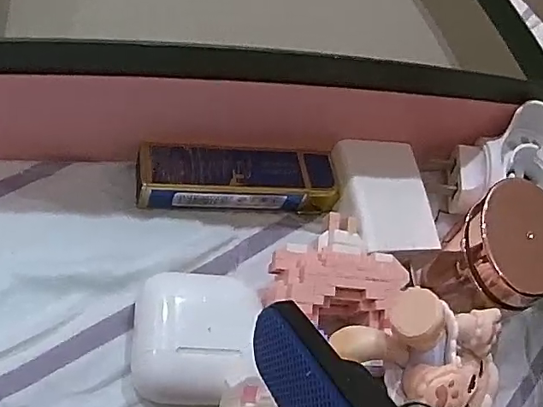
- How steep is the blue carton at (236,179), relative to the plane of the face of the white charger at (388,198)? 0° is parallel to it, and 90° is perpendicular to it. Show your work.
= Ends: right (337,181); left (135,177)
Axis, left to right (right, down, forward): x=0.94, y=0.01, z=0.35
Other normal: x=0.32, y=-0.50, z=-0.80
Result: 1 degree.
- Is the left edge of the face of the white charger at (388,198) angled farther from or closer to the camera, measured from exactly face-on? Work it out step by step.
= Normal (right, down, forward): x=0.32, y=-0.50, z=-0.80
Result: Closer to the camera.
